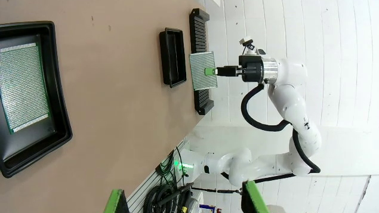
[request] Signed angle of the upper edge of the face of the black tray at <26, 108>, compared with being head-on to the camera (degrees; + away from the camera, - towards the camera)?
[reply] 1
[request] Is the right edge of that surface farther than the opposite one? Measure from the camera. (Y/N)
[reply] Y
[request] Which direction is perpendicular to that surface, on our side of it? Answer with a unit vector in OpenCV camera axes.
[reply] [0.94, 0.01, -0.35]
